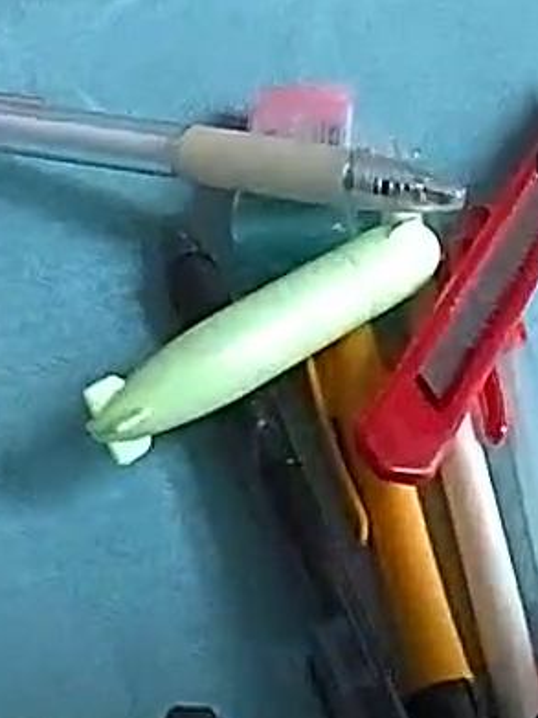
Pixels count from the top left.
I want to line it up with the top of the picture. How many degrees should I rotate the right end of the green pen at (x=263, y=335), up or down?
Turn it down by 31°.
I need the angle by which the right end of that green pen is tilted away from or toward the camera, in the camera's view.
Away from the camera by 24°.
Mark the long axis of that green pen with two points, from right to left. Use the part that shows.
(x=436, y=235) and (x=93, y=438)
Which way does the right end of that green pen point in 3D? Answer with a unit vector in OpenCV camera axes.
[0.79, -0.47, 0.39]
